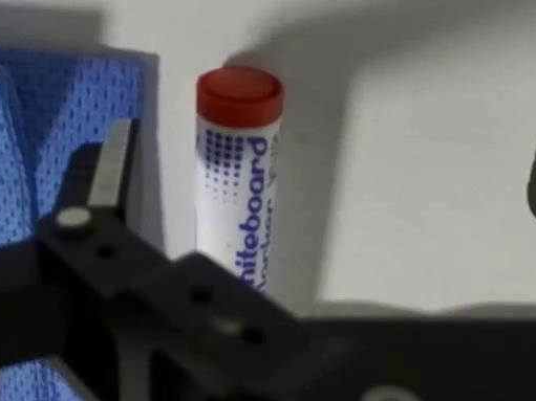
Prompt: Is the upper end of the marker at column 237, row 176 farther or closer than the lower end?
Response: Closer

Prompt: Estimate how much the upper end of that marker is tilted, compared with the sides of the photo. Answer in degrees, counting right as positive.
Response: 2

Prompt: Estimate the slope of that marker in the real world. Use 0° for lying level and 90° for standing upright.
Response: 1 degree

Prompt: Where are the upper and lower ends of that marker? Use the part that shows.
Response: column 241, row 67 and column 233, row 289

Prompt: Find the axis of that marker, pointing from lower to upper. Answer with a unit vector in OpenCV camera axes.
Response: [0.05, -0.82, -0.57]

